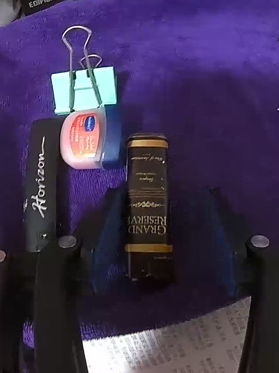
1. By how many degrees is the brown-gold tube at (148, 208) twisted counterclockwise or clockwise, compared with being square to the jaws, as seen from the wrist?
3 degrees counterclockwise
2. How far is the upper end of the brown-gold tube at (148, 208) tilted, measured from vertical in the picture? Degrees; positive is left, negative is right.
2
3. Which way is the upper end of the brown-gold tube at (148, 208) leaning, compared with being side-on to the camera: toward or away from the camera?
away from the camera
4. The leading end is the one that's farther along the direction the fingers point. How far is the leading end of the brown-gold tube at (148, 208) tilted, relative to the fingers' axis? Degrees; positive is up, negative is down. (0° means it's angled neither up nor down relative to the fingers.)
46
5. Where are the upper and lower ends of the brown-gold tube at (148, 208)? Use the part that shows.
(147, 133) and (151, 283)
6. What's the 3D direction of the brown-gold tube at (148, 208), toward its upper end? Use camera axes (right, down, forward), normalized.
(-0.01, -0.96, 0.28)
